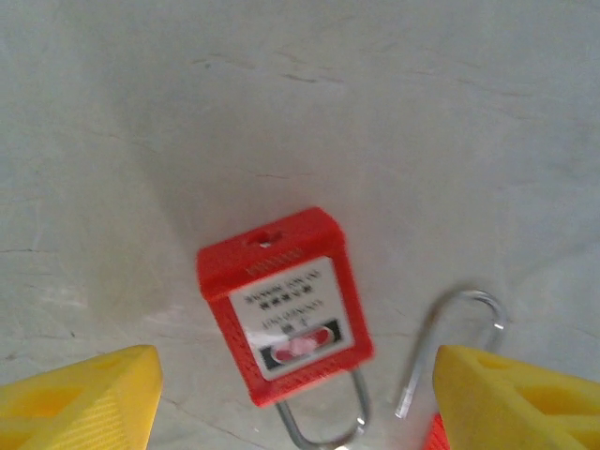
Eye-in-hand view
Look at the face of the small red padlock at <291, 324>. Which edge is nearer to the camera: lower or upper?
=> upper
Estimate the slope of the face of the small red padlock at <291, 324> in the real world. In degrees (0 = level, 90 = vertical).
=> 1 deg
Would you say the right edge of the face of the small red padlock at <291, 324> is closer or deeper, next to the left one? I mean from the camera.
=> deeper
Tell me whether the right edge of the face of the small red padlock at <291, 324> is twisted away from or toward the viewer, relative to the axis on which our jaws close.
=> away
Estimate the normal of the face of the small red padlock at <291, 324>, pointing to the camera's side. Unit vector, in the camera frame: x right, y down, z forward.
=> [0.26, 0.32, -0.91]
